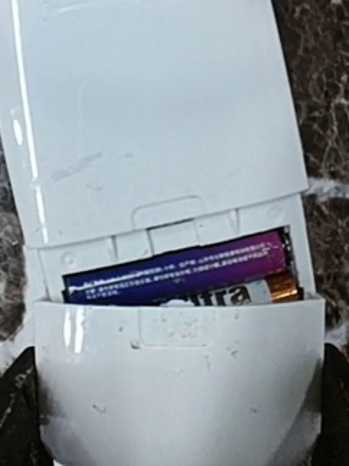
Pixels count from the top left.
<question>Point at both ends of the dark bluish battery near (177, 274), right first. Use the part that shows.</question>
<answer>(289, 248) and (65, 295)</answer>
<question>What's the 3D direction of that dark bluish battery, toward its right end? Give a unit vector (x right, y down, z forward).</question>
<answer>x=0.98, y=-0.20, z=0.02</answer>
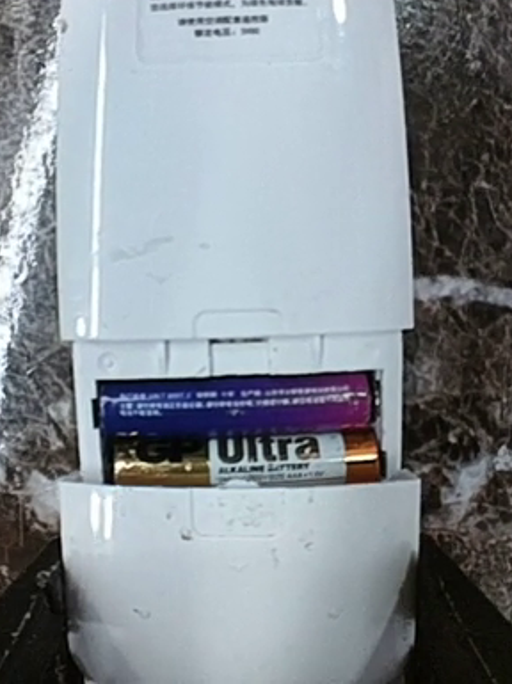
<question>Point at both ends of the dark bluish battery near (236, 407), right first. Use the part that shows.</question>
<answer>(373, 396) and (99, 412)</answer>
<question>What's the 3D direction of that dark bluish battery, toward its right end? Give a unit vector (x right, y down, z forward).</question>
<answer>x=1.00, y=-0.06, z=0.05</answer>
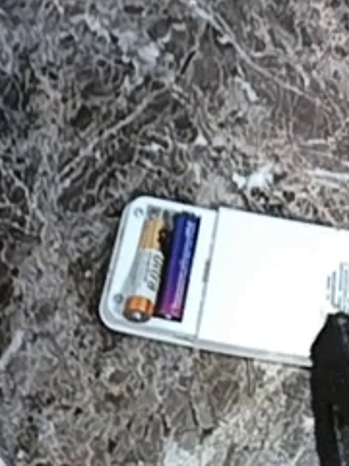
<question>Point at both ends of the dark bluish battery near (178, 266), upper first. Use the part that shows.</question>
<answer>(188, 213) and (168, 319)</answer>
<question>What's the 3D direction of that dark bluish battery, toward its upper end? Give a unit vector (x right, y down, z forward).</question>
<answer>x=0.16, y=-0.91, z=0.39</answer>
